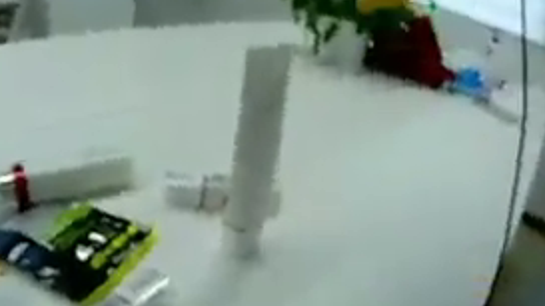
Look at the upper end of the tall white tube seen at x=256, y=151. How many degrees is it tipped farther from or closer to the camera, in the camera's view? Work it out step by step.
Ends: upper x=270, y=44; lower x=236, y=257
Axis, lower to upper (right, down, forward): x=0.17, y=-0.91, z=-0.39
Result: 25° closer
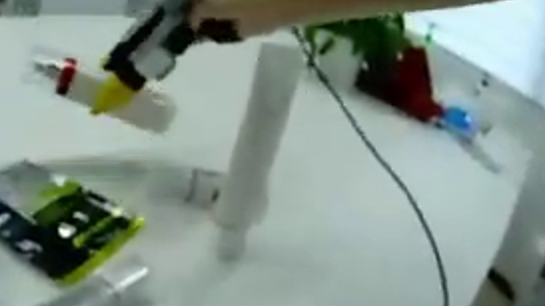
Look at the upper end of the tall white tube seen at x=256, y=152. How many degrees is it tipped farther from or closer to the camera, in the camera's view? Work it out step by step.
Ends: upper x=284, y=44; lower x=220, y=258
Axis, lower to upper (right, down, forward): x=0.30, y=-0.88, z=-0.36
Result: 23° closer
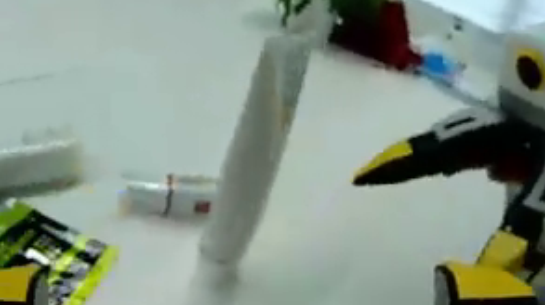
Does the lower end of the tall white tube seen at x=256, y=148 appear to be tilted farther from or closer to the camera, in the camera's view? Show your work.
Ends: lower x=219, y=264; upper x=292, y=31
Axis, upper to lower (right, down, forward): x=-0.27, y=0.83, z=0.48
Result: farther
